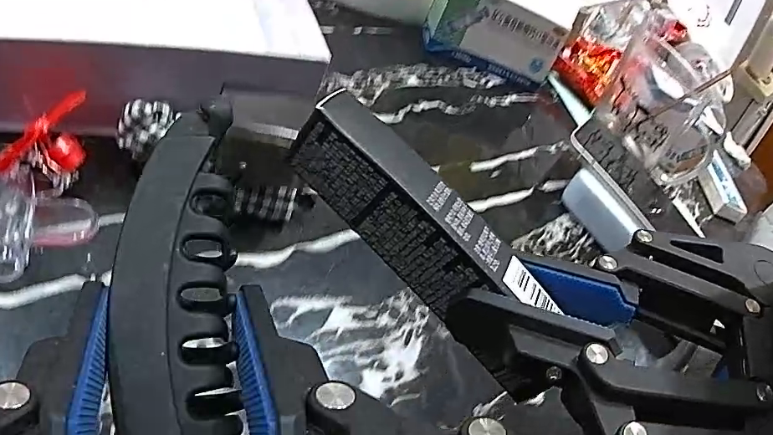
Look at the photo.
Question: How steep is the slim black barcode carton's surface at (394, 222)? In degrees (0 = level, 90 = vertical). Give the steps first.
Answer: Normal (right, down, forward): (-0.38, 0.48, -0.79)
Up: (0.42, -0.60, -0.68)
Result: 85 deg

